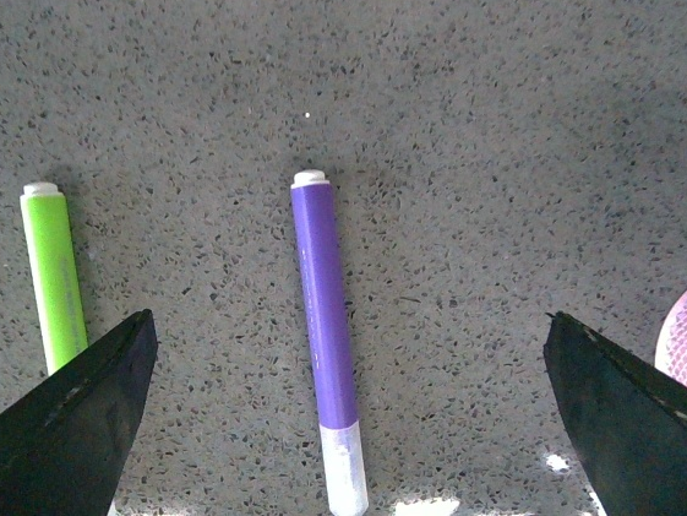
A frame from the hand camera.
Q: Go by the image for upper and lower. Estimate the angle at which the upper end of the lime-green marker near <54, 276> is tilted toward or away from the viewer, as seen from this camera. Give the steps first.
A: Ends: upper <42, 182>; lower <67, 370>
Axis, lower to upper (right, down, forward): x=-0.13, y=-0.99, z=-0.07
Result: Toward by 1 degree
